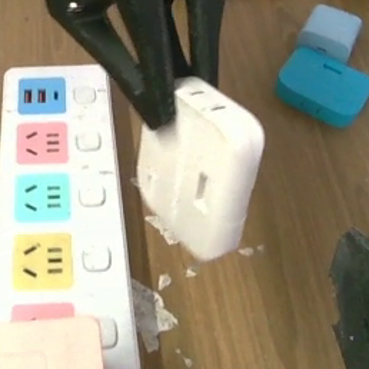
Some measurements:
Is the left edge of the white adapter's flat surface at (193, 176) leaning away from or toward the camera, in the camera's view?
Away from the camera.

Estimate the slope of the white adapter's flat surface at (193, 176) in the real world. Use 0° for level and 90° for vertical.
78°.

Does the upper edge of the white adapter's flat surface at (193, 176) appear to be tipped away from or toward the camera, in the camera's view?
Toward the camera.

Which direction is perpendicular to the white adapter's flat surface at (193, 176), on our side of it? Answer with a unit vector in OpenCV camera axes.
x=-0.78, y=0.26, z=-0.57

